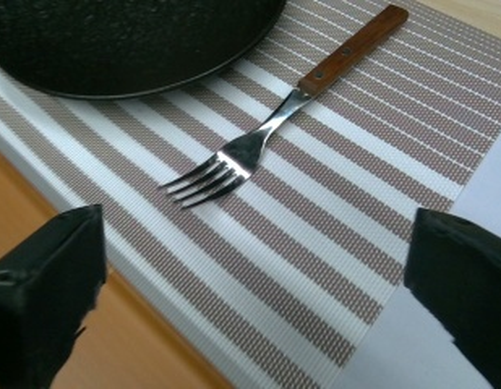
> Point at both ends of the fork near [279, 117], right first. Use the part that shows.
[400, 5] and [180, 210]
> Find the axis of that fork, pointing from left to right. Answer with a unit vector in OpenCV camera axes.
[0.69, -0.68, 0.27]
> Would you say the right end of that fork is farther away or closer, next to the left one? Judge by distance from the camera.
Farther away
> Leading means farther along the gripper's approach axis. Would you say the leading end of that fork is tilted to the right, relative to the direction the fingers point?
Yes
